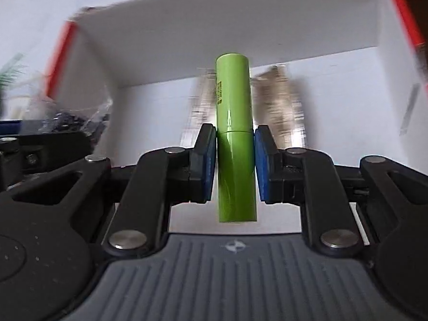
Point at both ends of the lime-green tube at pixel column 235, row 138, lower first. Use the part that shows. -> column 239, row 221 and column 232, row 53
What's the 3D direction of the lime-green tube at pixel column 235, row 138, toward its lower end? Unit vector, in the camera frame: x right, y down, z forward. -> x=0.01, y=0.96, z=-0.27
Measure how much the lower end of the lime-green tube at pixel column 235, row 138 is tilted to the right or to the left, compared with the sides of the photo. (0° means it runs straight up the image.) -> right by 2°
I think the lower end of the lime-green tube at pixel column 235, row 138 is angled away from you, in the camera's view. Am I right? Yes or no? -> no
